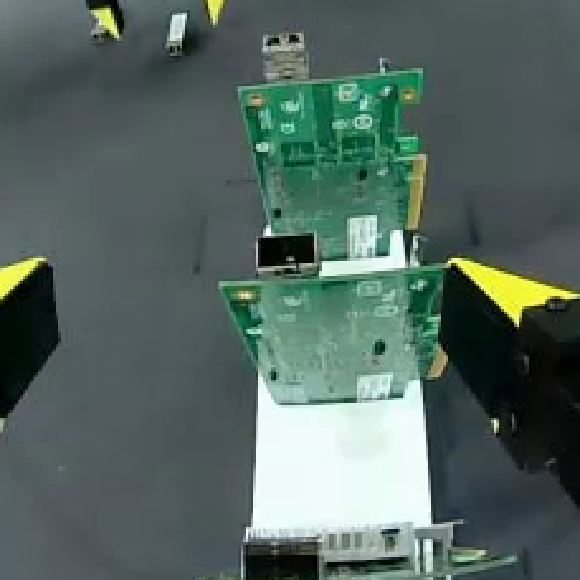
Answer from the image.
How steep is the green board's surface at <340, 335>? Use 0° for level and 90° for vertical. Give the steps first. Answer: Normal (right, down, forward): (-0.01, 0.89, -0.46)
Up: (-0.11, -0.44, -0.89)
Result: 89°
